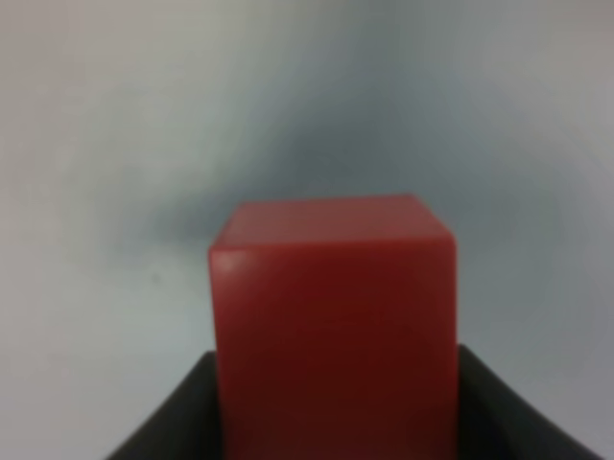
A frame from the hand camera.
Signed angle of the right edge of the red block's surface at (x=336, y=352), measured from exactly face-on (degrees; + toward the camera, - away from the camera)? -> -3
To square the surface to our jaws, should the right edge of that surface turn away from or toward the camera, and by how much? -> 0°
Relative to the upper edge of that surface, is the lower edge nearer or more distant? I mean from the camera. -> more distant
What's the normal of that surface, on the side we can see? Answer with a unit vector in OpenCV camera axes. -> [0.00, 0.18, -0.98]
